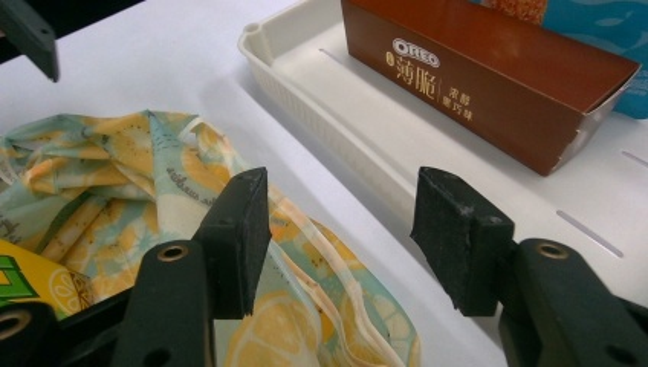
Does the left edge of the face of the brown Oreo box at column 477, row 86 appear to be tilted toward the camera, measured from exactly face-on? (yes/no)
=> No.
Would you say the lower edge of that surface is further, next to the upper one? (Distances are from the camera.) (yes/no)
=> Yes.
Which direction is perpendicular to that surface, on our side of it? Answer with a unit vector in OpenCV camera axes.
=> (-0.78, 0.58, -0.23)
